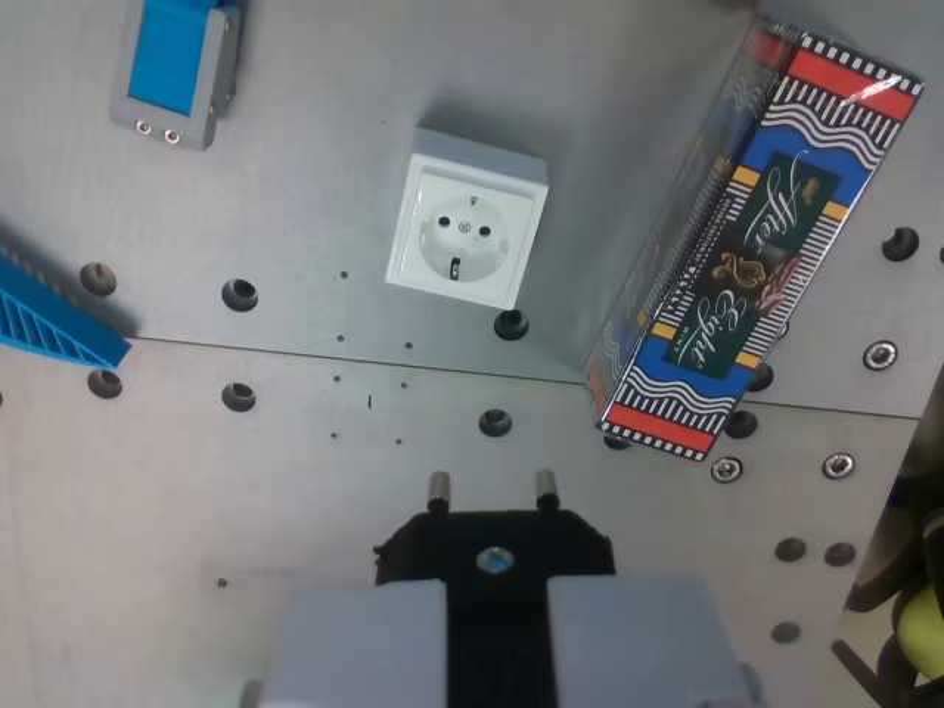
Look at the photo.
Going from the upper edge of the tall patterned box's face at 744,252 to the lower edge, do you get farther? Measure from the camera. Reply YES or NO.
YES

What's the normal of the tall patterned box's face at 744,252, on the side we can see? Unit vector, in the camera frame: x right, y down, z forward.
[0.01, 0.43, -0.90]

